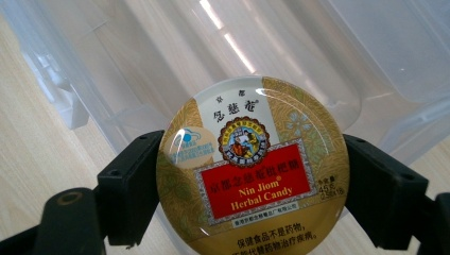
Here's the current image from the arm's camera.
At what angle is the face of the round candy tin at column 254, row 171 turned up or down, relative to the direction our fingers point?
up by 18°
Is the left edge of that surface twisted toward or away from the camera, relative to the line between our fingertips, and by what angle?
away by 1°
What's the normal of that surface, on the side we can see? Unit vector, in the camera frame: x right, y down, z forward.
[-0.01, -0.01, -1.00]
